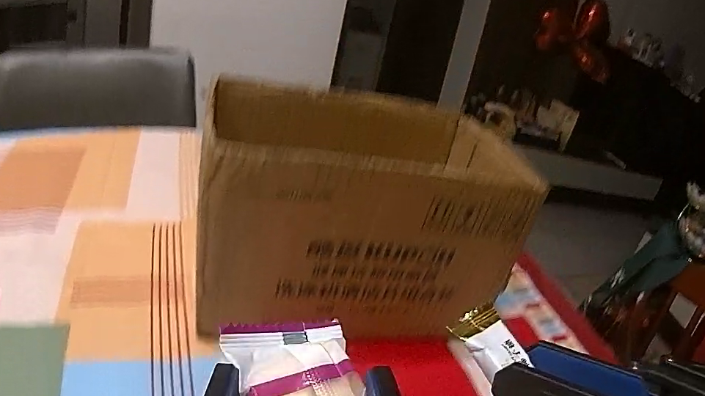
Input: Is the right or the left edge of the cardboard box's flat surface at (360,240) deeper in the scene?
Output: The right edge.
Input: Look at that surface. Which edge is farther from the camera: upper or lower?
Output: The lower edge.
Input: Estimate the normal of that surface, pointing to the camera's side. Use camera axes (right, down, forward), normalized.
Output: x=0.22, y=0.52, z=-0.83
